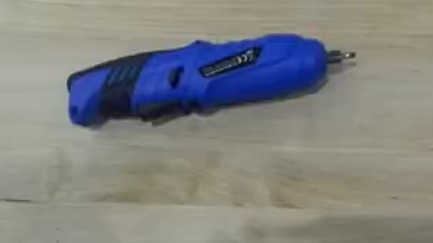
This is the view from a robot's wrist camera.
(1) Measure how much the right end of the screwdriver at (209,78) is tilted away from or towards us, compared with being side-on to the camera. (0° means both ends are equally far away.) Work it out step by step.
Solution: Ends: right (353,57); left (64,99)
Axis, left to right (right, down, forward): (0.99, -0.14, -0.09)
Result: 6° towards.
